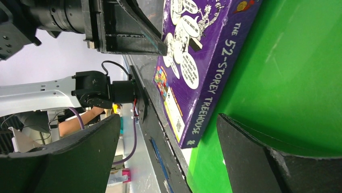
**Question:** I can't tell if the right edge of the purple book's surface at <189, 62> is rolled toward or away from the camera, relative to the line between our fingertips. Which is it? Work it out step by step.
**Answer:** Normal (right, down, forward): (-0.93, 0.02, -0.36)
Line between the fingertips: (1.00, 0.00, 0.00)
Result: Toward the camera

